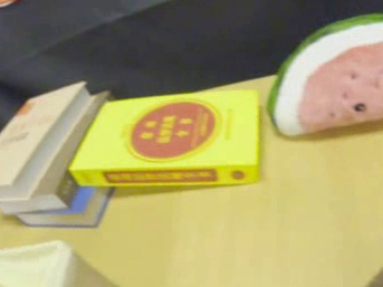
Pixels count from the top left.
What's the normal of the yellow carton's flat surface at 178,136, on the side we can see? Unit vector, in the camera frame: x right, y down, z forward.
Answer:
[-0.21, -0.71, -0.67]
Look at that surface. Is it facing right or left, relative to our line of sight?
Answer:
left
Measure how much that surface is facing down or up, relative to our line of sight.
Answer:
48° up
